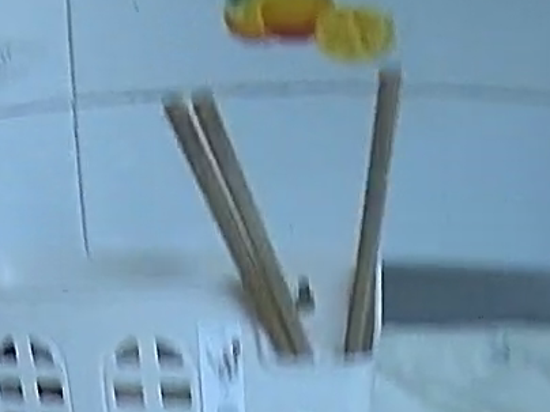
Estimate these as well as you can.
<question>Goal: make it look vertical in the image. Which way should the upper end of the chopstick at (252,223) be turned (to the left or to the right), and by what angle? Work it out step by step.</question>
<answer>Ends: upper (198,91); lower (304,357)
Result: Turn it 22 deg to the right.</answer>
